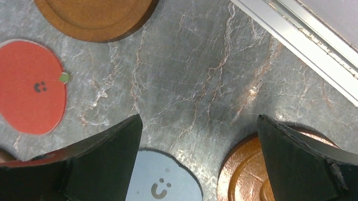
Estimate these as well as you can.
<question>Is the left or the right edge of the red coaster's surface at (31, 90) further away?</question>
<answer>Left</answer>
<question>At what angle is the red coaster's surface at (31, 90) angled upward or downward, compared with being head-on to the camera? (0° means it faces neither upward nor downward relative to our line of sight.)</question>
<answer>Down by 11 deg</answer>
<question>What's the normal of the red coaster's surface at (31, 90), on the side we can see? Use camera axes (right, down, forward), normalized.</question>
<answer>(-0.23, 0.17, -0.96)</answer>
